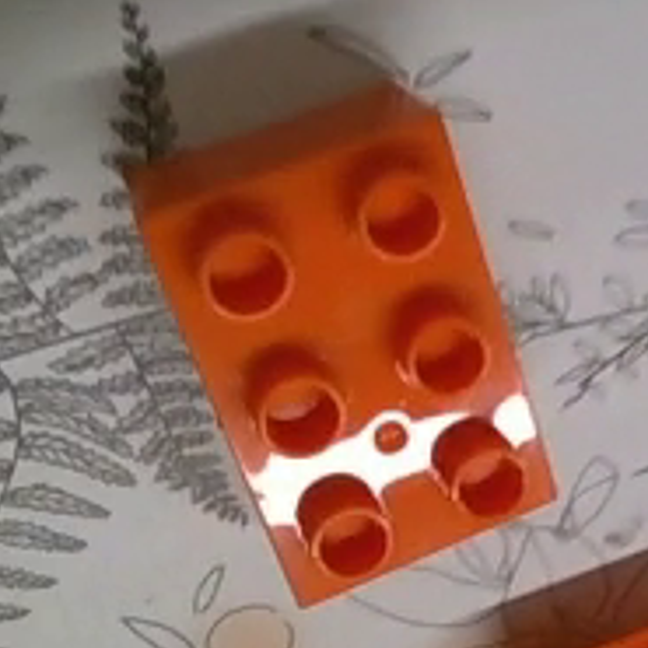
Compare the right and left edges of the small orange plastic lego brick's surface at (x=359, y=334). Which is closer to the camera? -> Left.
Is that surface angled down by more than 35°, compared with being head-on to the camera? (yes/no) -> No.
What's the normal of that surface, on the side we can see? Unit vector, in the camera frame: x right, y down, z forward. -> [0.19, 0.31, -0.93]
